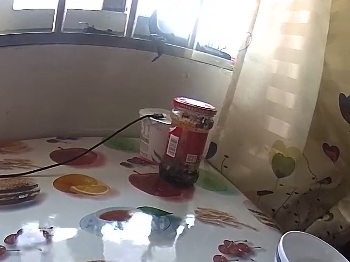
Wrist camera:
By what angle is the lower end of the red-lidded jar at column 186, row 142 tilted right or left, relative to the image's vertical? 14 degrees left
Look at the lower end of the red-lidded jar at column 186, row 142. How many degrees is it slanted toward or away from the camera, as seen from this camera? 15 degrees away
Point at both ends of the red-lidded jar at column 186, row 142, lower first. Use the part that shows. column 176, row 184 and column 197, row 100
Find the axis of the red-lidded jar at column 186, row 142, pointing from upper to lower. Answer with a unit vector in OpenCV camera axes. (-0.22, 0.95, 0.23)
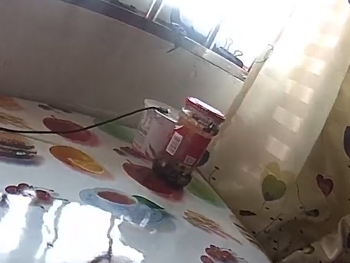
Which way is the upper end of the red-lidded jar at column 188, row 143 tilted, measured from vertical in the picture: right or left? right
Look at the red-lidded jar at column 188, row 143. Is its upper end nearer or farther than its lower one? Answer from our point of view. nearer
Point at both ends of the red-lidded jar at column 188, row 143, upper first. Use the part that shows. column 210, row 106 and column 166, row 181
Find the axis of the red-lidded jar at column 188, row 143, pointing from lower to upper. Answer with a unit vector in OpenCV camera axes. (0.48, -0.86, -0.20)
